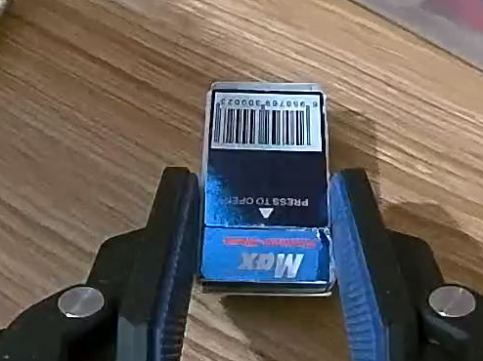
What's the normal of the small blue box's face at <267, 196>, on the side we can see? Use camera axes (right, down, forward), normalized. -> [-0.03, -0.37, -0.93]
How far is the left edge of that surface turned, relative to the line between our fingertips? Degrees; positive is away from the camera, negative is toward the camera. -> 0
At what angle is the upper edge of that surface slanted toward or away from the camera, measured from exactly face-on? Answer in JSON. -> {"direction": "away", "degrees": 20}
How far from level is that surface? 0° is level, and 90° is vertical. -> 6 degrees
